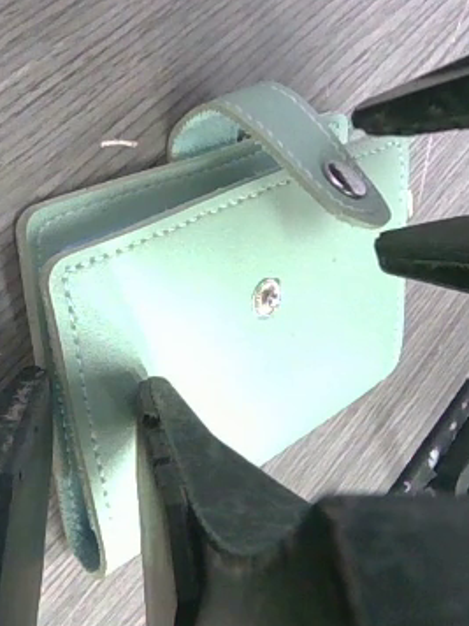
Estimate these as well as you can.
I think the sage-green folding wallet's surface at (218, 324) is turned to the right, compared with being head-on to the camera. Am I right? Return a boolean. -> true
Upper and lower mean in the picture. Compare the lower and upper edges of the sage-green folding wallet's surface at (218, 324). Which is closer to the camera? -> the upper edge
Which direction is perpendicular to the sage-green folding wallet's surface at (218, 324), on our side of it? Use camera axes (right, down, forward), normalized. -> x=0.70, y=0.27, z=-0.65
